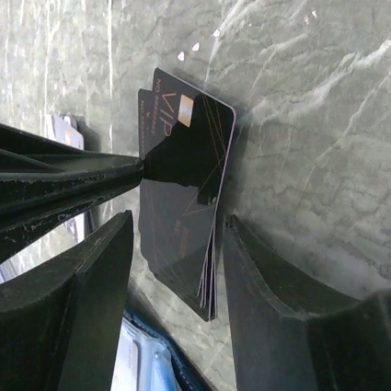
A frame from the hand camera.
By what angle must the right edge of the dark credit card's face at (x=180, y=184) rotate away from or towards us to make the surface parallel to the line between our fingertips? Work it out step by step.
Normal (right, down, forward): [-0.80, 0.21, -0.56]
Line between the fingertips: [1.00, 0.00, 0.00]
Result: turn it 54 degrees away from us

